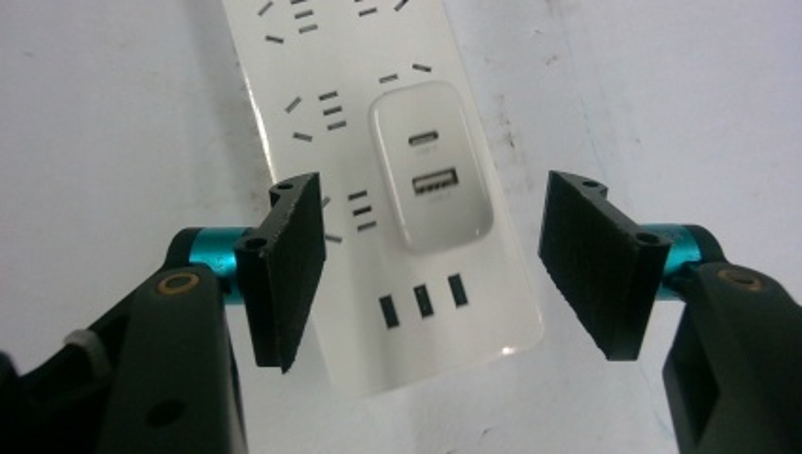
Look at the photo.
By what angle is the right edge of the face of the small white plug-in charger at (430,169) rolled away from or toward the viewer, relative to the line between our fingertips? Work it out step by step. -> Normal (right, down, forward): x=0.01, y=-0.08, z=-1.00
Line between the fingertips: x=1.00, y=0.01, z=0.01
Result: 0°
